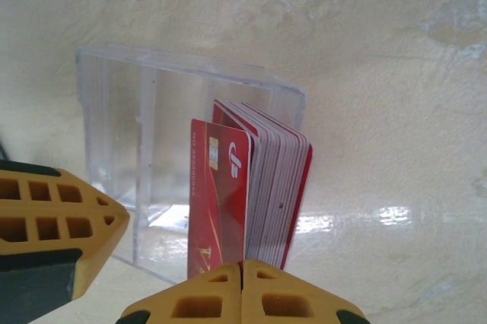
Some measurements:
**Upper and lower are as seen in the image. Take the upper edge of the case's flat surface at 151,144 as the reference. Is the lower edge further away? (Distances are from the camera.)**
yes

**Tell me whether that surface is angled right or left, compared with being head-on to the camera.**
left

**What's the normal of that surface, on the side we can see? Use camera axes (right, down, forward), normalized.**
[-0.20, 0.31, -0.93]

